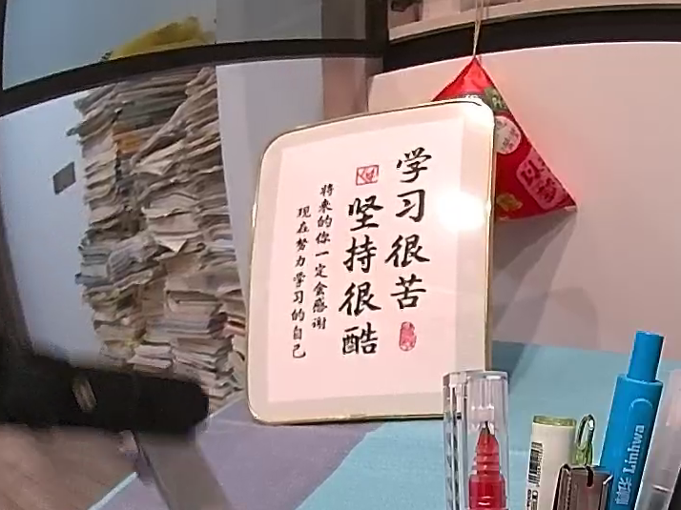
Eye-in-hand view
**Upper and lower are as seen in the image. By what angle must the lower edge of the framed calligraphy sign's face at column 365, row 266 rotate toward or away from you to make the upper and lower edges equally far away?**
turn it away from me by 14 deg

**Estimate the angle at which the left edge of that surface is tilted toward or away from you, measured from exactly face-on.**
away from me by 23 deg

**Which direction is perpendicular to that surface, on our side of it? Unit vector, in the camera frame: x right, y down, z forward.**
[-0.42, -0.24, -0.87]

